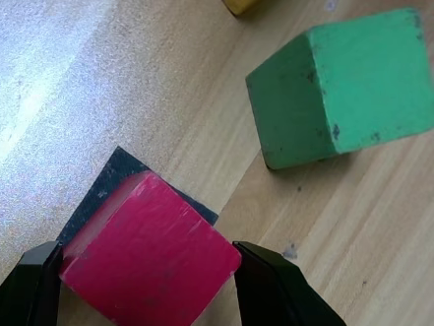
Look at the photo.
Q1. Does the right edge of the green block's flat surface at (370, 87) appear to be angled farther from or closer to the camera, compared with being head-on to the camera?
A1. Farther.

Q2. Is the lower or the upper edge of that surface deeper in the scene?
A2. Upper.

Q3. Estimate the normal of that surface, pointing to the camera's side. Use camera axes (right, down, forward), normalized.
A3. [0.39, -0.14, -0.91]

